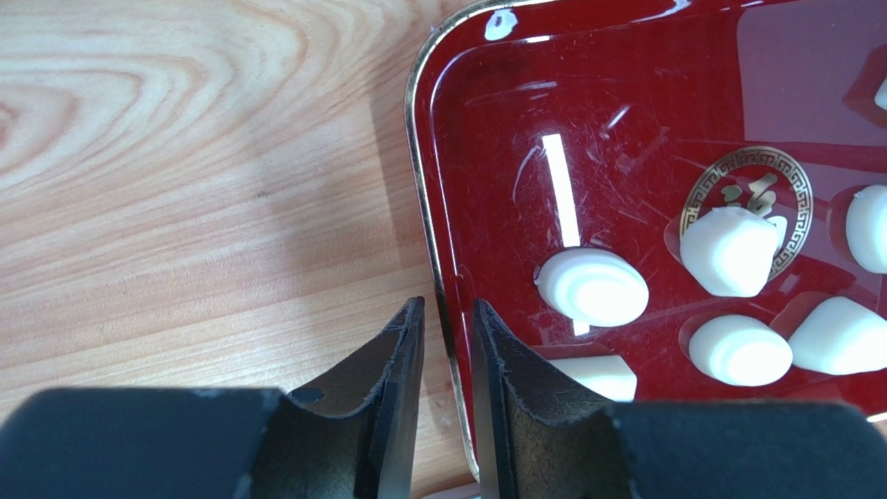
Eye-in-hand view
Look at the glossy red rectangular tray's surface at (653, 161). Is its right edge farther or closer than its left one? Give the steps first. Normal (right, down, forward): (0.13, 0.22, -0.97)
Result: farther
